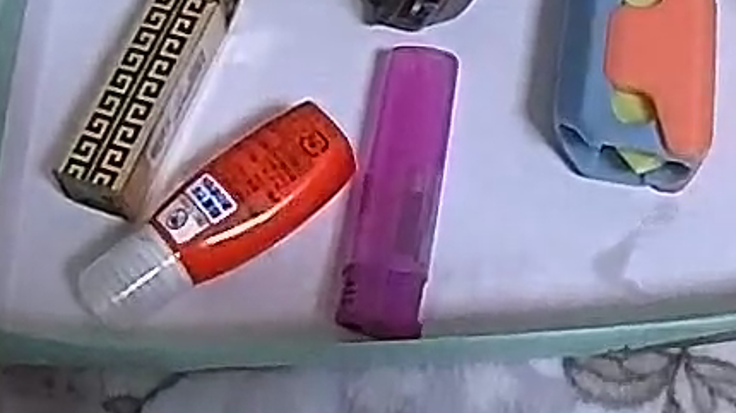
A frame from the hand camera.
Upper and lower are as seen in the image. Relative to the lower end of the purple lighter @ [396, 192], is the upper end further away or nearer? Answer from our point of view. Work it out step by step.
Ends: upper [418, 45]; lower [375, 339]
Axis, lower to upper (right, down, forward): [0.14, -0.87, 0.47]
Result: further away

